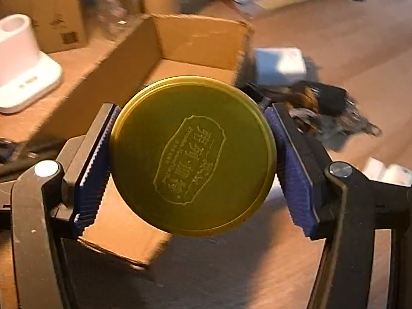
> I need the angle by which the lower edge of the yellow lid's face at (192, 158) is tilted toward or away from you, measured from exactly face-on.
14° away
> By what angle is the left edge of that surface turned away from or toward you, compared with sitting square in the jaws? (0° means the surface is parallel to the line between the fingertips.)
2° away
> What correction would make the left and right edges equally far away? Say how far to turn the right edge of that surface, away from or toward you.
Turn it 2° away from me
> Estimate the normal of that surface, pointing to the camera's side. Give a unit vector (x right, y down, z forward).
(0.00, 0.22, -0.98)
